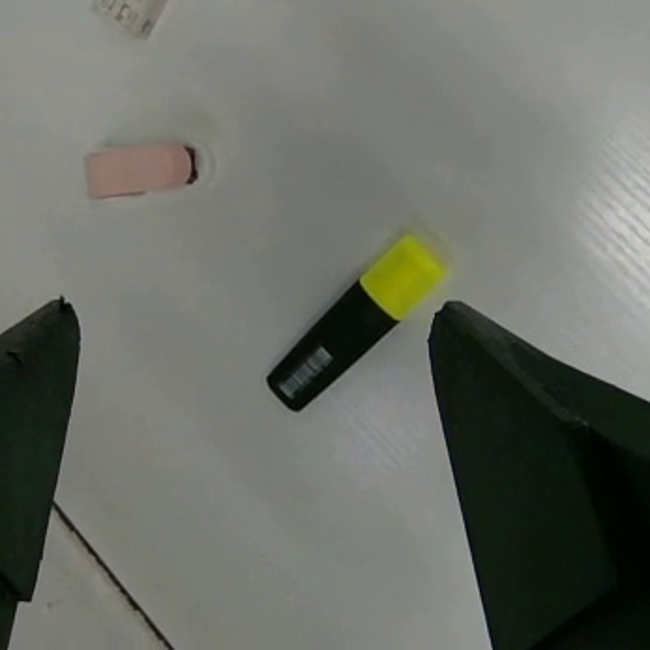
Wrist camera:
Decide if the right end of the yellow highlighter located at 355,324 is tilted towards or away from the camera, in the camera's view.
Towards
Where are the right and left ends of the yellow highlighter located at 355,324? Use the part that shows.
430,249 and 279,399
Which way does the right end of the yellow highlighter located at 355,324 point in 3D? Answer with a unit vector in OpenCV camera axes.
x=0.66, y=-0.66, z=-0.36
